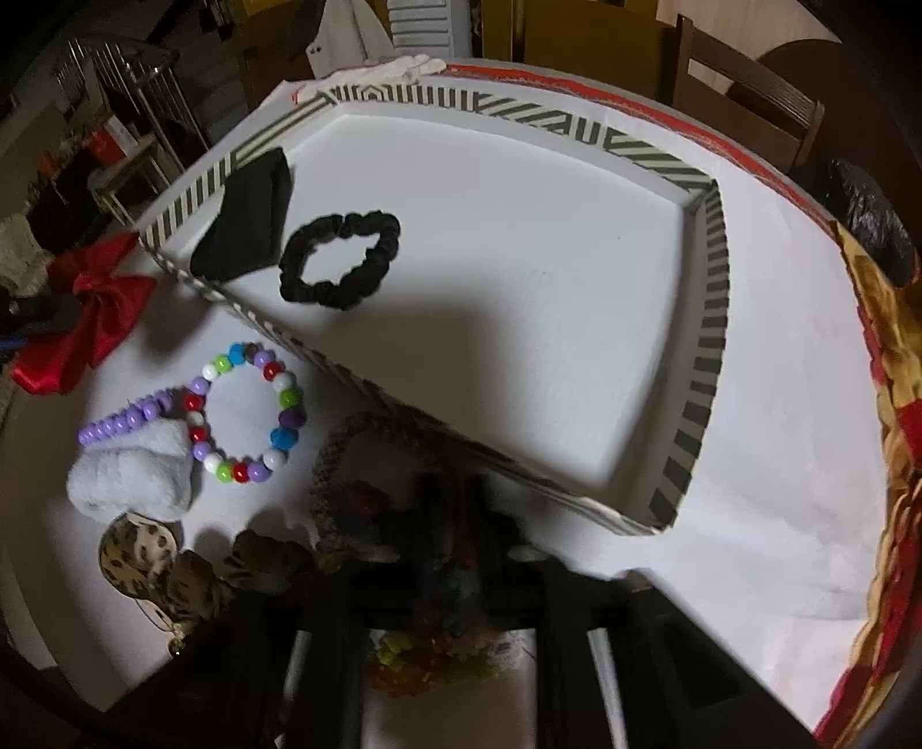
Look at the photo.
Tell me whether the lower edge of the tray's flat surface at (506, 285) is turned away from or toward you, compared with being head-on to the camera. toward
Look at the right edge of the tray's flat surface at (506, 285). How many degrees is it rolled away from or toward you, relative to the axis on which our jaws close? toward by 4 degrees
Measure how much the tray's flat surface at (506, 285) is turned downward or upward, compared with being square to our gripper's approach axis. up by 36 degrees
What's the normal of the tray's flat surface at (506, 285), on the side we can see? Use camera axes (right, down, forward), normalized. (-0.02, -0.41, -0.91)
